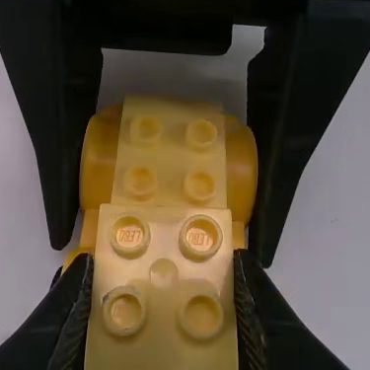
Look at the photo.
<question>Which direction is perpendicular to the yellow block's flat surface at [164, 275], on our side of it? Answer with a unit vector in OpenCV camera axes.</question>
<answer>x=0.07, y=-0.34, z=-0.94</answer>
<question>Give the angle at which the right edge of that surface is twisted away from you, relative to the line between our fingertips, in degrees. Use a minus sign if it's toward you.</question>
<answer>0</answer>
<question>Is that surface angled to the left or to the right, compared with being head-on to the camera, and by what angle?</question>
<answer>1° to the right</answer>
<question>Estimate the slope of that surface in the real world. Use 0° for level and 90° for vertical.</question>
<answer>4°</answer>
